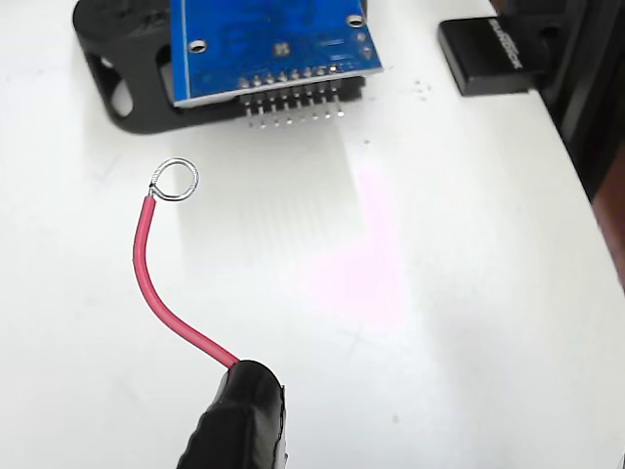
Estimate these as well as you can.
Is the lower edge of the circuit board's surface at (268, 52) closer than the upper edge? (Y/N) Y
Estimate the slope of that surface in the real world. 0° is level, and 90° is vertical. 1°
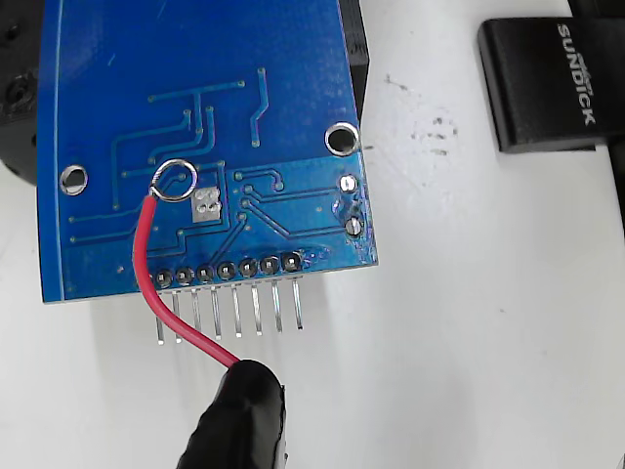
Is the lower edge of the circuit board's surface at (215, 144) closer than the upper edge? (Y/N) Y
